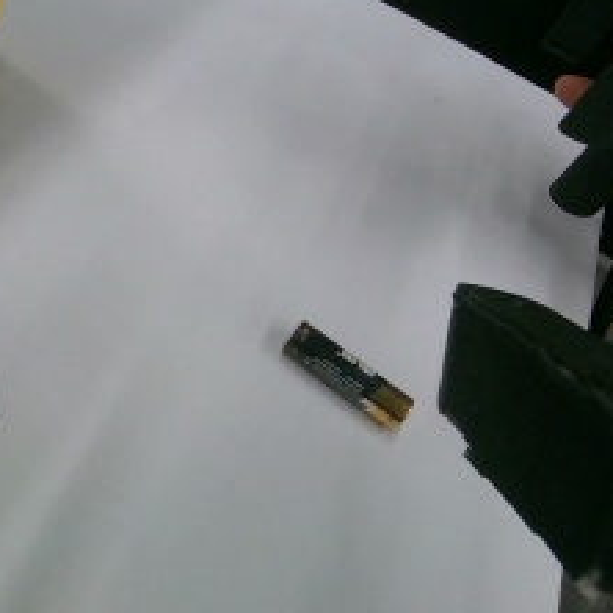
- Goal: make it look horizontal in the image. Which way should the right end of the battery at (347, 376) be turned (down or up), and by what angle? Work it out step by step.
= Ends: right (405, 418); left (292, 336)
Result: Turn it 36° up
